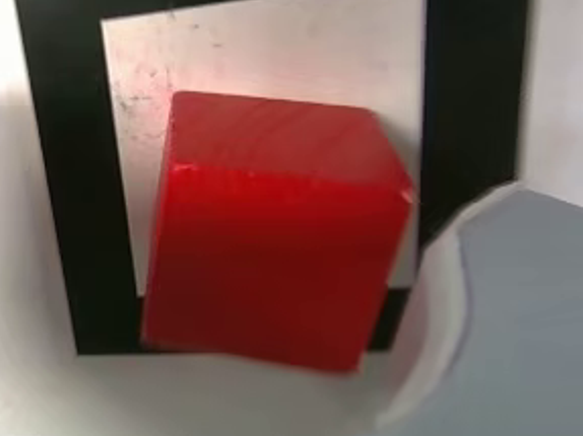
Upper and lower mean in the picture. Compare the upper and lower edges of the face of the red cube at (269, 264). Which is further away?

the lower edge

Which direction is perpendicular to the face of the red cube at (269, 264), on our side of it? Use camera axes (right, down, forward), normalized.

(0.07, 0.45, -0.89)

